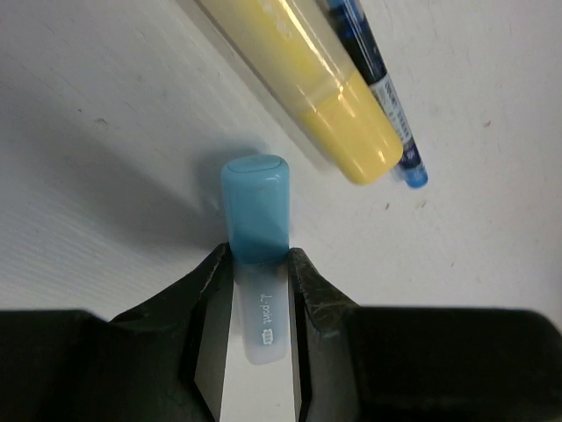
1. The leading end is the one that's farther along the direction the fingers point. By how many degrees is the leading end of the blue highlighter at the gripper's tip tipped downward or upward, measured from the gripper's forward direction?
up by 75°
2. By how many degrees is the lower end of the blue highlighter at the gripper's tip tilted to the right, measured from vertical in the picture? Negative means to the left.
4
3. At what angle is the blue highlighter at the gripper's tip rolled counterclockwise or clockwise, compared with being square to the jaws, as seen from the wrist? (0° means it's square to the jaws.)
CCW by 1°
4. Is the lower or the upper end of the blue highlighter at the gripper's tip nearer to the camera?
upper
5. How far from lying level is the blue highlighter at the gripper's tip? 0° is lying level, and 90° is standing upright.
3°
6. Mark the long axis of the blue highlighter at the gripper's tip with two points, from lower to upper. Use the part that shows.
x=267, y=363 and x=252, y=155
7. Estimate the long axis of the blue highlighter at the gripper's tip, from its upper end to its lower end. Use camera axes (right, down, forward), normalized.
[0.02, 0.82, 0.57]
